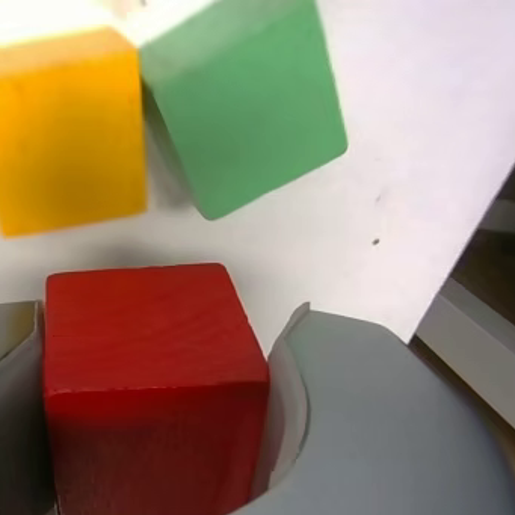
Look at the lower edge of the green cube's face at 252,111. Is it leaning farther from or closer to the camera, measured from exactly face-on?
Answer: farther
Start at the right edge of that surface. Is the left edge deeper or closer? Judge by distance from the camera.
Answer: closer
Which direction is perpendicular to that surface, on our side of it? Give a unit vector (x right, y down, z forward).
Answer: [0.35, 0.42, -0.84]
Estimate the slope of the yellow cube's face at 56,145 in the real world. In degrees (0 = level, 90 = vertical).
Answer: 0°
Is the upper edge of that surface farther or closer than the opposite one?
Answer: closer
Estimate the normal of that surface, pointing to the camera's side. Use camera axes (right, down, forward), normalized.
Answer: [0.38, 0.45, -0.81]
